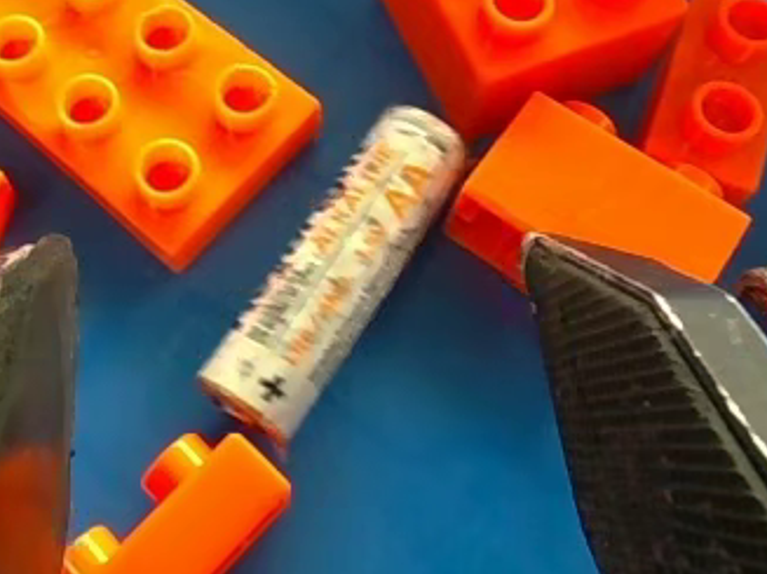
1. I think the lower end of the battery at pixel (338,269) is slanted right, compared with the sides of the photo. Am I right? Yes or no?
No
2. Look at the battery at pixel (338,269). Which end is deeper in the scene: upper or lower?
Upper
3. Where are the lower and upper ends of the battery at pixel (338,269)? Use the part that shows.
(235,417) and (440,120)
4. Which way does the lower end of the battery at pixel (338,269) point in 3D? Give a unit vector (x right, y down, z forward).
(-0.53, 0.79, -0.30)
